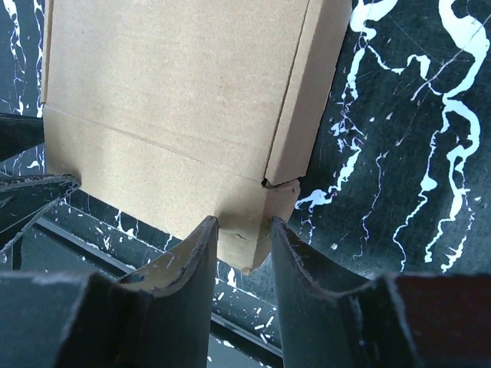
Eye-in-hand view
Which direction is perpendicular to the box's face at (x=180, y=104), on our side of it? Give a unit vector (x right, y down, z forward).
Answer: (-0.47, 0.14, -0.87)
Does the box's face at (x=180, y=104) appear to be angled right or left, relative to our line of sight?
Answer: left
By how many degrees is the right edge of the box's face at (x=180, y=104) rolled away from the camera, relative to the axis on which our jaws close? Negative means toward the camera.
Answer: -28
